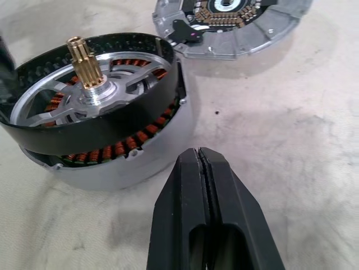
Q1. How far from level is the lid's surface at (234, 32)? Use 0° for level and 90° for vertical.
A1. 7°

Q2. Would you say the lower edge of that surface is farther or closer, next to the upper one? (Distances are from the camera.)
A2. Closer

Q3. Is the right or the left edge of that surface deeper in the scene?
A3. Left

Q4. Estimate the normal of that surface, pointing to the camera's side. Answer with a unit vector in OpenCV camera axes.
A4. x=-0.25, y=-0.49, z=-0.84

